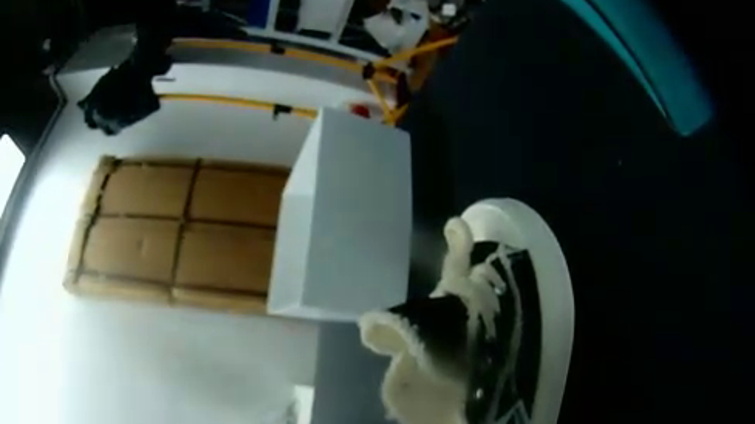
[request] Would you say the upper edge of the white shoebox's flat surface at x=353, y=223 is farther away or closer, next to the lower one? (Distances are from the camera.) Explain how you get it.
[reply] Normal (right, down, forward): (0.43, -0.30, -0.85)
Result: Farther away
